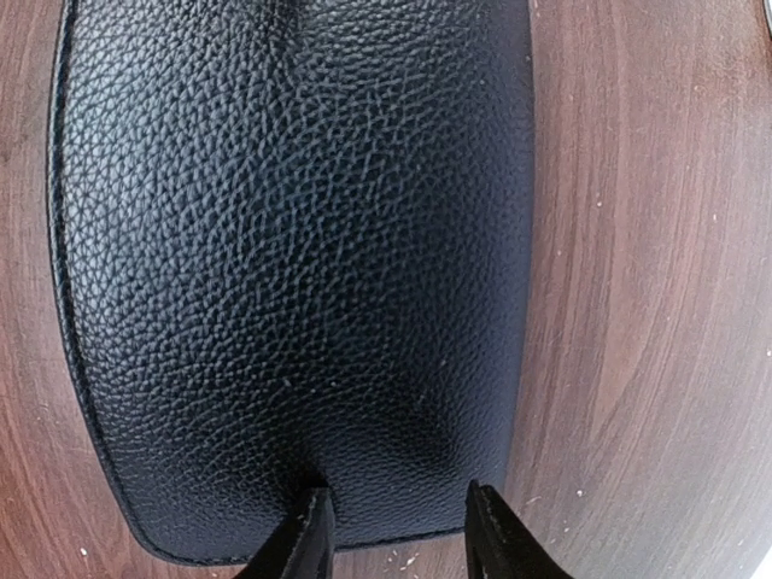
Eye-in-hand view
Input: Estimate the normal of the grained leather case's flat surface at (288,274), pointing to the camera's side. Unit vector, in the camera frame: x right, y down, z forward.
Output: (0.21, 0.21, -0.96)
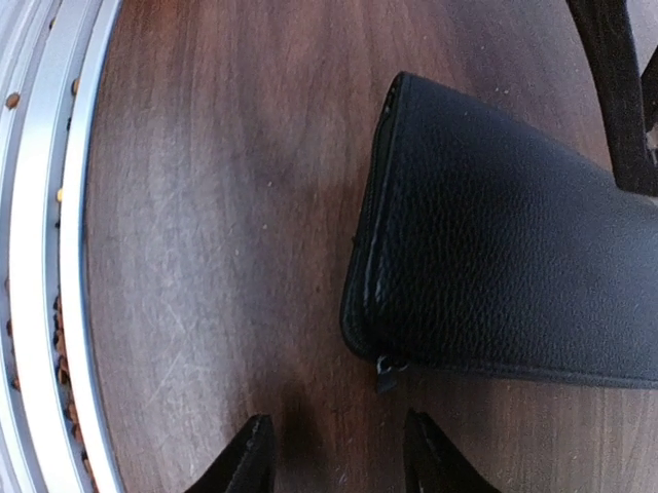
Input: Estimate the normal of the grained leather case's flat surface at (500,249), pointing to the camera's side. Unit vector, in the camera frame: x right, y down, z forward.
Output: (0.17, -0.26, -0.95)
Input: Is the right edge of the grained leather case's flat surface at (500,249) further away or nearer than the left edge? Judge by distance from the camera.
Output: Further away
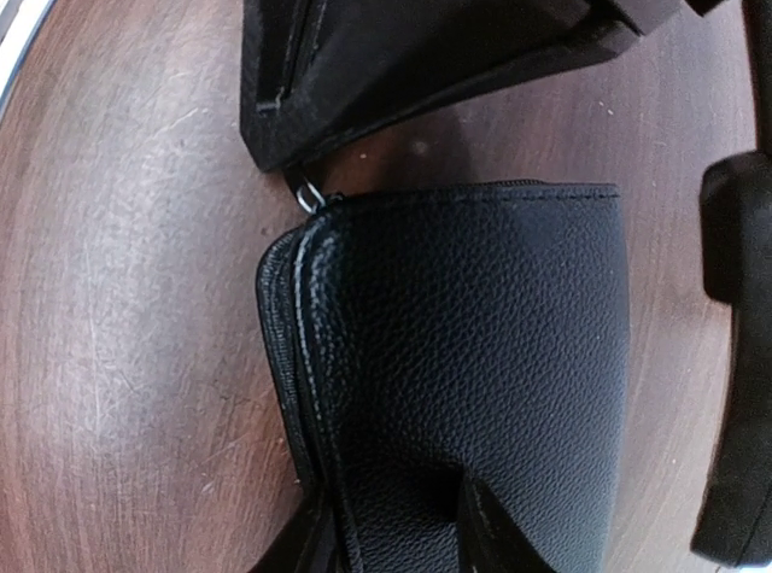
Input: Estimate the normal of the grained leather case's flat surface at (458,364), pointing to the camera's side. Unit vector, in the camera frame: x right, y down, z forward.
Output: (0.35, 0.04, -0.94)
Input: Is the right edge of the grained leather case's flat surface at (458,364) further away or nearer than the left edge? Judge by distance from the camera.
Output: Further away
